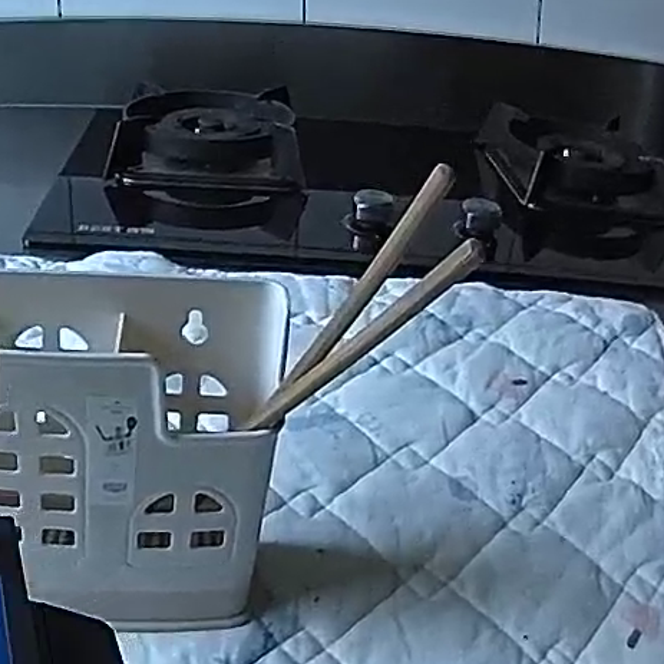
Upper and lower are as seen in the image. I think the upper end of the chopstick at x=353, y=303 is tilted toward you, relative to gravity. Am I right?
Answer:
yes
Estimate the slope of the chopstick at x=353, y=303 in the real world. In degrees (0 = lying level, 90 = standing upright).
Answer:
62°
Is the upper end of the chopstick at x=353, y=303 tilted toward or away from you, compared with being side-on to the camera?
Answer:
toward
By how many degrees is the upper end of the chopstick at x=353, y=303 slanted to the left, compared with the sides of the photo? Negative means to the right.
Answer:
-36
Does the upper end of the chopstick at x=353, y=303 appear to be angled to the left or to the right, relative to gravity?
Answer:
right
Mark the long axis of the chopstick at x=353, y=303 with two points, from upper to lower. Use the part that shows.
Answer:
x=449, y=167 and x=250, y=436
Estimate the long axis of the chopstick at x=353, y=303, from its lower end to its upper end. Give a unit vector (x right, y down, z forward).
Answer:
[0.48, -0.61, -0.63]
